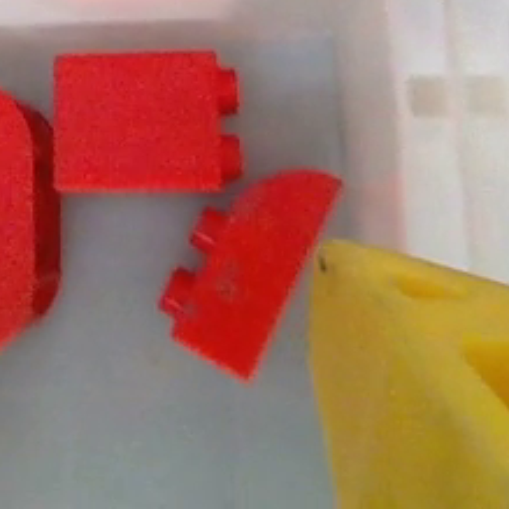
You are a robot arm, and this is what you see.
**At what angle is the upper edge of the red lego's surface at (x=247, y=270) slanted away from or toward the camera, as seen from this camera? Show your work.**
Normal (right, down, forward): [0.02, 0.05, -1.00]
Result: toward the camera by 4 degrees

